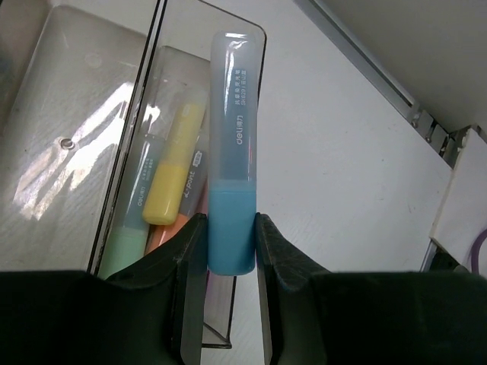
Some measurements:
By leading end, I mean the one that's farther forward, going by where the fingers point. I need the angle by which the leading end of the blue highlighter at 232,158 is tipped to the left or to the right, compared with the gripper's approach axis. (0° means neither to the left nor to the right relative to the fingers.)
Right by 1°.
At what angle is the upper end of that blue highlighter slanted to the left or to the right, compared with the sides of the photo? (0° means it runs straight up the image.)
Right by 1°.
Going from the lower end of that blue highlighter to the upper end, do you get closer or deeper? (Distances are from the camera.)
Deeper.
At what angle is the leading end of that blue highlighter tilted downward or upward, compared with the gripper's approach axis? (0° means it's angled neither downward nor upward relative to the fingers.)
Up by 34°.
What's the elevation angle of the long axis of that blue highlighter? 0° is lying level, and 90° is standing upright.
7°.
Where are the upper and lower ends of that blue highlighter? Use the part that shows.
234,32 and 230,275
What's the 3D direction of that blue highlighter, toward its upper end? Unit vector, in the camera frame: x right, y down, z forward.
[0.01, -0.99, 0.11]
